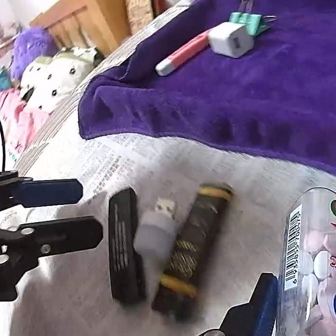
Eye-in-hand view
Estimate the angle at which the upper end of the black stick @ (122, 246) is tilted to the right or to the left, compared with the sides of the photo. 3° to the left.
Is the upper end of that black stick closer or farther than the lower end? Farther.
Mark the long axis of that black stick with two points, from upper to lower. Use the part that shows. (122, 187) and (128, 306)
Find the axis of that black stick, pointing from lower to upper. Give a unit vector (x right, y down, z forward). (-0.07, -0.72, 0.69)
